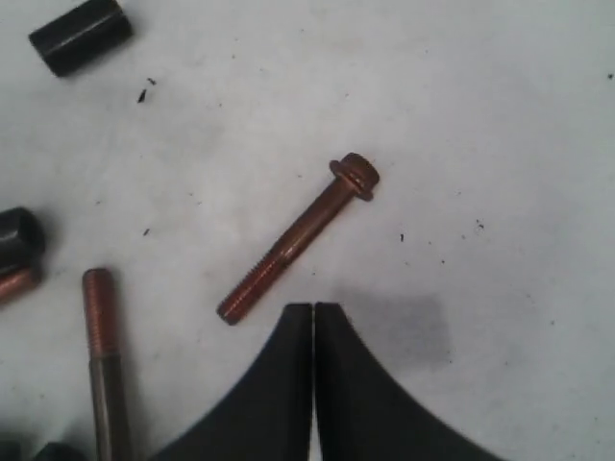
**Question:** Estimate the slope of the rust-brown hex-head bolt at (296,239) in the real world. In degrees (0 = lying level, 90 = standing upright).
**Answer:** 0°

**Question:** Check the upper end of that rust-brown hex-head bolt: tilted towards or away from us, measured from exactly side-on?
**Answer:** away

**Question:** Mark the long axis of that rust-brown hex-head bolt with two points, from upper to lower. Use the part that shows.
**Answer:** (368,161) and (223,319)

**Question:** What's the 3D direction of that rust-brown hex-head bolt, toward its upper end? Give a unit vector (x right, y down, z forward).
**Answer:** x=0.67, y=-0.72, z=0.18

